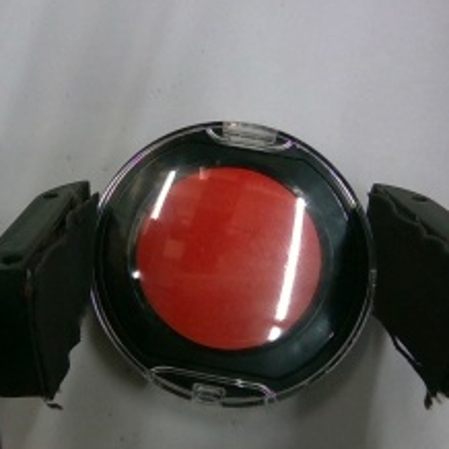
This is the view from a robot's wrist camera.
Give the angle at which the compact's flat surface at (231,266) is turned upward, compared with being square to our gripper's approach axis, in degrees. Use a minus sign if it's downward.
34
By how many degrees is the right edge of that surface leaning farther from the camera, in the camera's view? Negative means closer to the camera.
6
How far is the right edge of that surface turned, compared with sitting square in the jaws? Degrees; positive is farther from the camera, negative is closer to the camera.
1
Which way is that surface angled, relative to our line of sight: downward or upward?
upward
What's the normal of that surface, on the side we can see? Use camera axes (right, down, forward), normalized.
[0.09, -0.24, -0.97]
